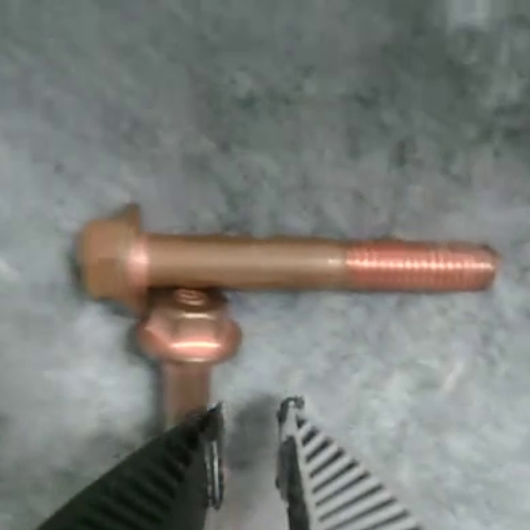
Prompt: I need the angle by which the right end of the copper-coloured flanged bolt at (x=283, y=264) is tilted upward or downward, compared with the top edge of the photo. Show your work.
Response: Ends: right (x=497, y=269); left (x=76, y=258)
Result: Down by 1°.

